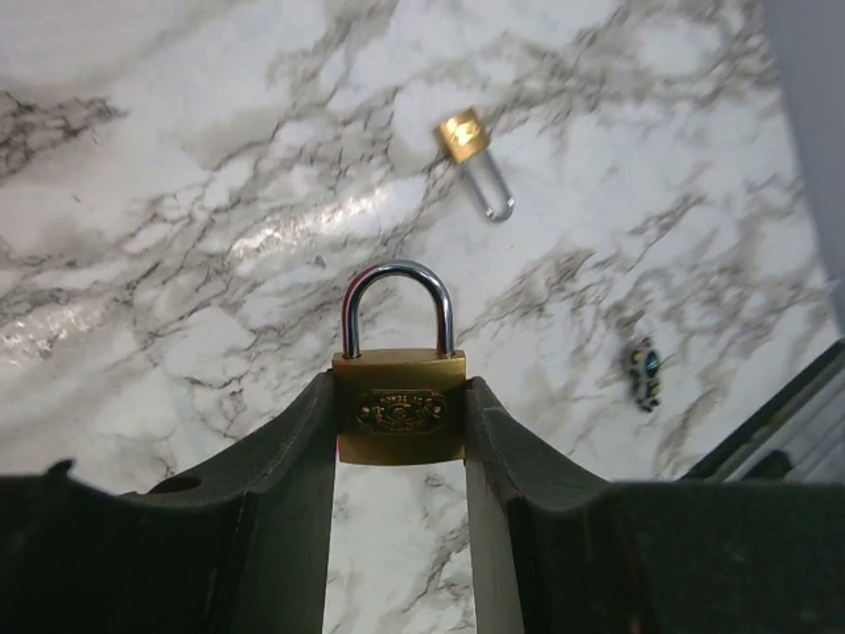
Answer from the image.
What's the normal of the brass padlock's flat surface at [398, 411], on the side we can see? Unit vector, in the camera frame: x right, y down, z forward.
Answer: x=0.01, y=0.26, z=-0.97
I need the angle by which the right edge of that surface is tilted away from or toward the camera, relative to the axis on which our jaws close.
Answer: 1 deg away.
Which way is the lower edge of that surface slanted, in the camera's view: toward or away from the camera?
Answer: Away.
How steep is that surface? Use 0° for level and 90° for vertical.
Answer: 30 deg.
